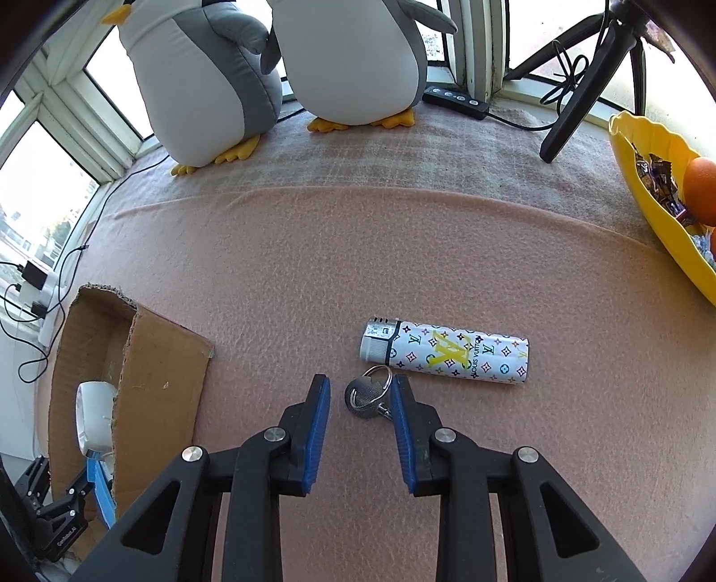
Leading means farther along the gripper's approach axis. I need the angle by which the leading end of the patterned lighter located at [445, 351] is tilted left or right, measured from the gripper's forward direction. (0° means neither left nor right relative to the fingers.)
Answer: 72 degrees left
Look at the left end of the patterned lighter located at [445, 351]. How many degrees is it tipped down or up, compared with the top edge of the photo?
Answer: 8 degrees up
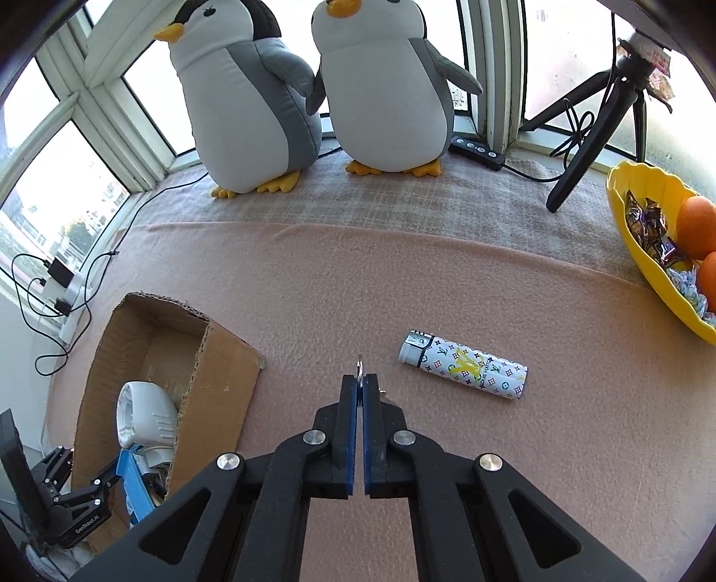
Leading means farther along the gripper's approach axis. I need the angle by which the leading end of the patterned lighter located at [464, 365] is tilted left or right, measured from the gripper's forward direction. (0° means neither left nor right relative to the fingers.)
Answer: 61 degrees left
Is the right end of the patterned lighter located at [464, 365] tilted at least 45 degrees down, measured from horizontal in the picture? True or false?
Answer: false
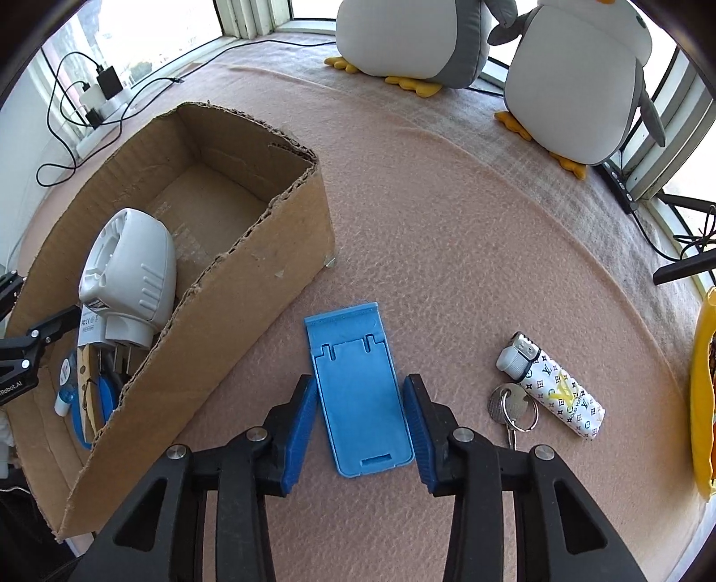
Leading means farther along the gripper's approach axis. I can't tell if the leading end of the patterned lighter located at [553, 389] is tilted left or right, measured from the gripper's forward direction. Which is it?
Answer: left
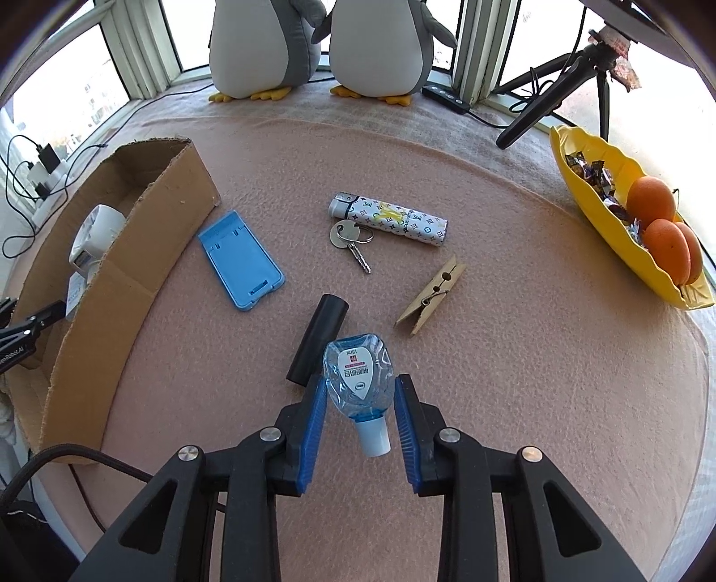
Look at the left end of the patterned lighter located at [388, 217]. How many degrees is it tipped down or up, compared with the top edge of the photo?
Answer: 17 degrees up
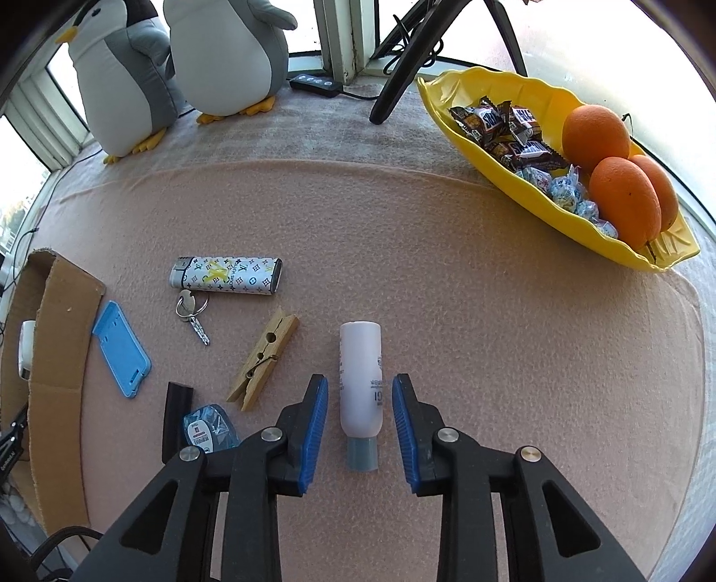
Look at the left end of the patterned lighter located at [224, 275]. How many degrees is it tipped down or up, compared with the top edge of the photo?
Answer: 2 degrees up
